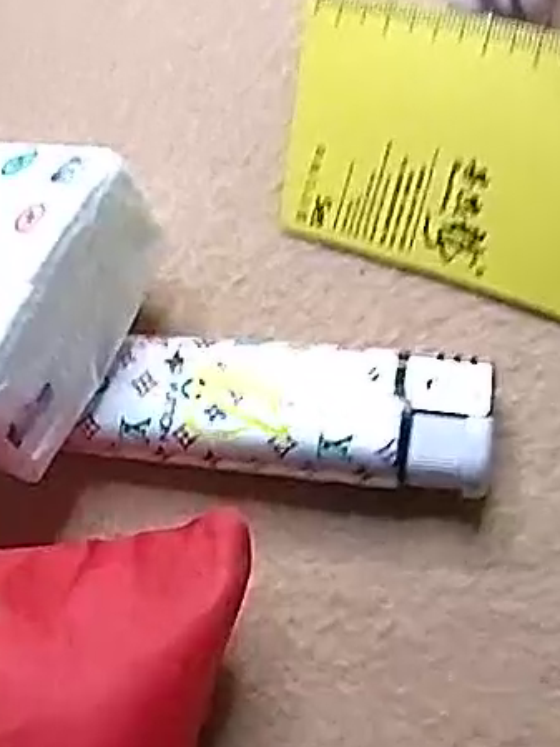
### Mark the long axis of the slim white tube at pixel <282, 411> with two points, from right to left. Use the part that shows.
<492, 436> and <71, 390>

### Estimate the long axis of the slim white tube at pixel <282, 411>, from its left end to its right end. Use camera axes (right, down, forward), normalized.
x=0.95, y=0.08, z=-0.29

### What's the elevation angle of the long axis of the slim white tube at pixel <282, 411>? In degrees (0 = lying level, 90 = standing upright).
0°

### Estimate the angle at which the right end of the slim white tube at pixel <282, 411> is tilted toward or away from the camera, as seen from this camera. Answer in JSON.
{"direction": "toward", "degrees": 17}

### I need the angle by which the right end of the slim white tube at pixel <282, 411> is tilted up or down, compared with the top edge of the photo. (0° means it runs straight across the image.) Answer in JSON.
{"direction": "down", "degrees": 6}

